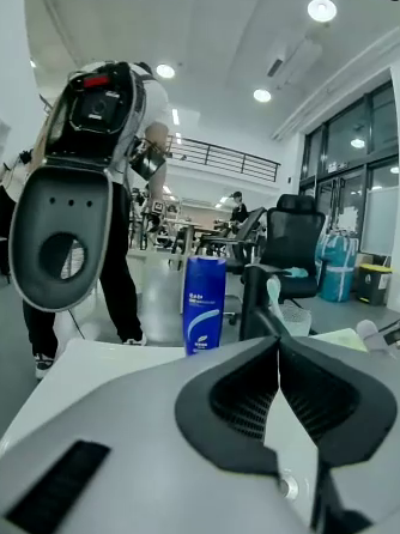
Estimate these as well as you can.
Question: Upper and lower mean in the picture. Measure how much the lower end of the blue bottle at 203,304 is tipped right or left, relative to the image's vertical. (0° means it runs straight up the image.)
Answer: 4 degrees left

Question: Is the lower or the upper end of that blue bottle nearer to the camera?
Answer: upper

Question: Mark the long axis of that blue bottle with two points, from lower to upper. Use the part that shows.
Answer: 201,355 and 207,256

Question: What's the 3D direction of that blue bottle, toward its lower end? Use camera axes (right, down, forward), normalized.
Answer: [-0.09, 0.97, 0.24]

